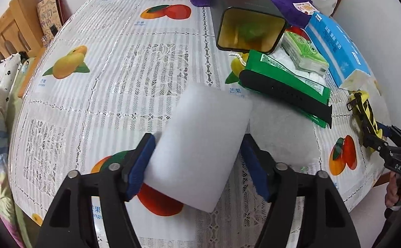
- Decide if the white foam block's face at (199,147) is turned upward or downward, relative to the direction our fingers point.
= Upward
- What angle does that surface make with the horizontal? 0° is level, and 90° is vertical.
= 5 degrees
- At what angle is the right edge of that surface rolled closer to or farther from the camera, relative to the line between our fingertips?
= 2 degrees farther from the camera
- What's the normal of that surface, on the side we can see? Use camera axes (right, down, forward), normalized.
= [0.06, -0.26, -0.96]
